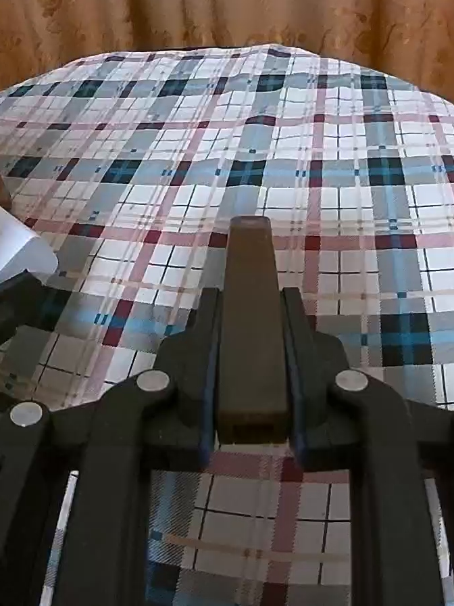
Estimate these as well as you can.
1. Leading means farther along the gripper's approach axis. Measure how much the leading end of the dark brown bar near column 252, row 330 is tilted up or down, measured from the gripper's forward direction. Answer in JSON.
{"direction": "up", "degrees": 8}
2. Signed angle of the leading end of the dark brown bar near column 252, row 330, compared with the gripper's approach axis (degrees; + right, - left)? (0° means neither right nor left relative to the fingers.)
-1
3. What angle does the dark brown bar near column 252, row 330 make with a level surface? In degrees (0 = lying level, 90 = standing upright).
18 deg
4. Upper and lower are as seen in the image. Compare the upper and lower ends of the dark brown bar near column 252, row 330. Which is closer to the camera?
the lower end
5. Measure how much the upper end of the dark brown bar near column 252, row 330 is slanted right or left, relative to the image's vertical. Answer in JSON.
{"direction": "left", "degrees": 2}
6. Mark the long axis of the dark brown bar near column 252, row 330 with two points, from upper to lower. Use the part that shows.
column 247, row 216 and column 256, row 443
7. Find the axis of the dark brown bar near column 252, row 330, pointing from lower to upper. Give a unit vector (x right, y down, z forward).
[0.03, -0.62, 0.78]
